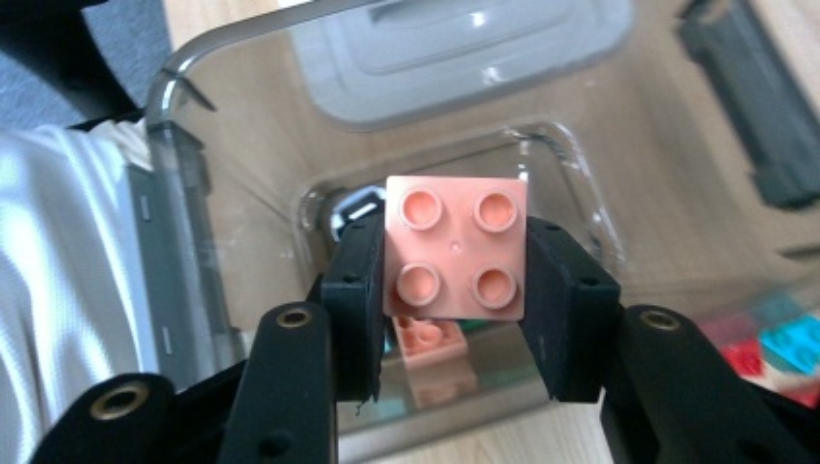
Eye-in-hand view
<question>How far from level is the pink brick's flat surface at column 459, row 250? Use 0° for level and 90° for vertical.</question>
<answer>10°</answer>
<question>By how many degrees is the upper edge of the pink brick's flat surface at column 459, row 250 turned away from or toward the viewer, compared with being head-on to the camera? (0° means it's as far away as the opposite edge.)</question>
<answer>0°</answer>
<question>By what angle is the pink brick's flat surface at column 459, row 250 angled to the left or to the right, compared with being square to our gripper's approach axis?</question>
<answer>3° to the left</answer>
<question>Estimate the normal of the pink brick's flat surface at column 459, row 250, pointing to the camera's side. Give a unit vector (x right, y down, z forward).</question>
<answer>(-0.05, -0.04, -1.00)</answer>
